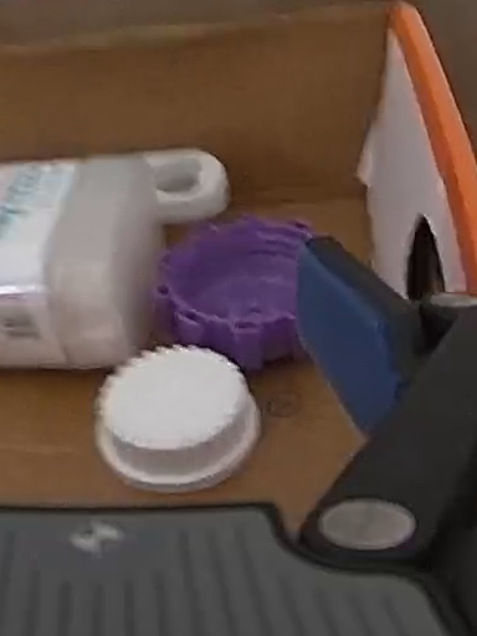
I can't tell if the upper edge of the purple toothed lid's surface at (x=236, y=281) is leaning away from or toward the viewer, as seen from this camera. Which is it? away
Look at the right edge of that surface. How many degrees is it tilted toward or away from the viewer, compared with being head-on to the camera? 6 degrees toward
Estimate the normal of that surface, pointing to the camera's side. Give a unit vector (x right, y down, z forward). (-0.06, -0.72, -0.69)
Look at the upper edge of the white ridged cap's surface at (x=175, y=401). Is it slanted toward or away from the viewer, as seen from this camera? away
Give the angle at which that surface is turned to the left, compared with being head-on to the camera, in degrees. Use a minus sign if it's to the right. 9
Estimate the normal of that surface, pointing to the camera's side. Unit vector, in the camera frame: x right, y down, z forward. (-0.08, -0.60, -0.80)
